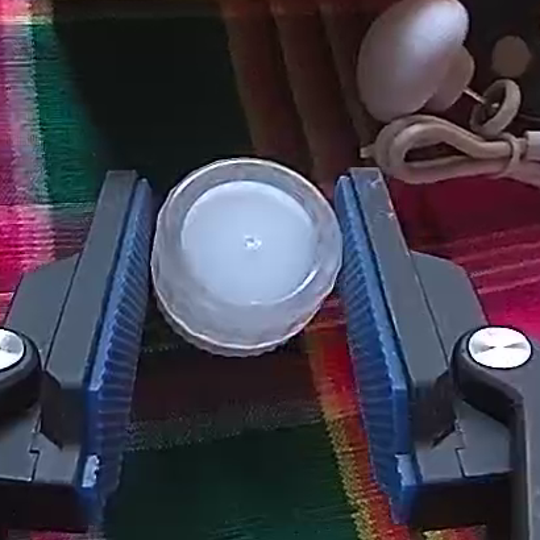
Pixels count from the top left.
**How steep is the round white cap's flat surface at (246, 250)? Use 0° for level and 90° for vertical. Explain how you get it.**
Normal (right, down, forward): [0.12, -0.06, -0.99]
Up: [0.25, -0.34, -0.91]
Result: 18°

